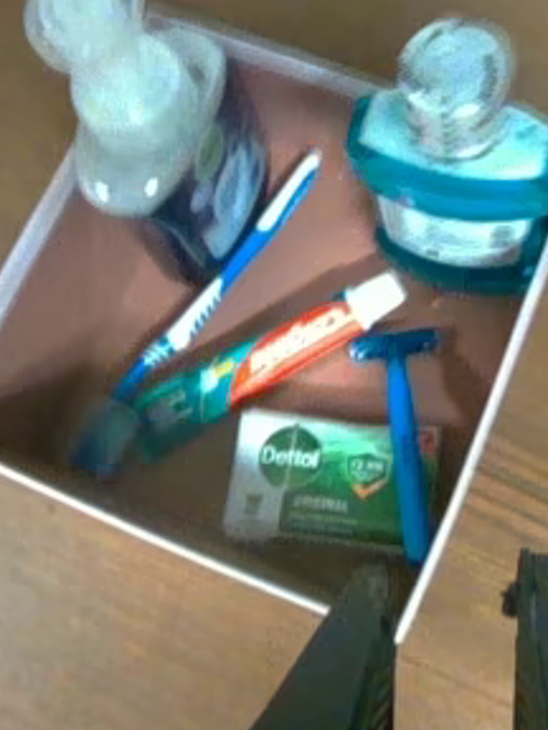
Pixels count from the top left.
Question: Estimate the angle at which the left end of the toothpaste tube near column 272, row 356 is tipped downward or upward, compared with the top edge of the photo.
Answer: downward by 29°

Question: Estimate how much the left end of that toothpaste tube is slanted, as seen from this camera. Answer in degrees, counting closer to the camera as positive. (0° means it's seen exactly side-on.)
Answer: -10

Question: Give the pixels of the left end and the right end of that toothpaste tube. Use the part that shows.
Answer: column 135, row 432 and column 402, row 285

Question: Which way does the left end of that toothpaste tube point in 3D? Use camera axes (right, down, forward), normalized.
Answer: x=-0.86, y=0.48, z=0.16

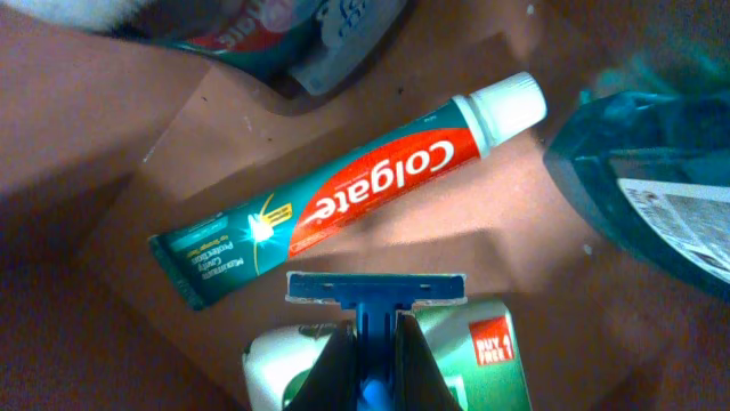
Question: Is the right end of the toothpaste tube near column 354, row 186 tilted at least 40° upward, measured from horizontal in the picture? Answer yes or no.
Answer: no

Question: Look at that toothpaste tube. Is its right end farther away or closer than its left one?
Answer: closer

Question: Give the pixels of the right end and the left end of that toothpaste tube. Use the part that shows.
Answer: column 539, row 89 and column 169, row 283

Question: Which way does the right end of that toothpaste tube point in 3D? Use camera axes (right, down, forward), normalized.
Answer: x=0.87, y=-0.44, z=-0.24

